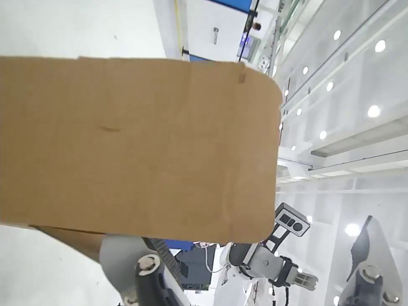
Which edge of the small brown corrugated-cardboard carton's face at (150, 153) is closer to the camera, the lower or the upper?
Lower.
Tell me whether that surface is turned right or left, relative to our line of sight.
Left.
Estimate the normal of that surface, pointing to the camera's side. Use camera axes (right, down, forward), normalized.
[-0.19, -0.36, -0.91]
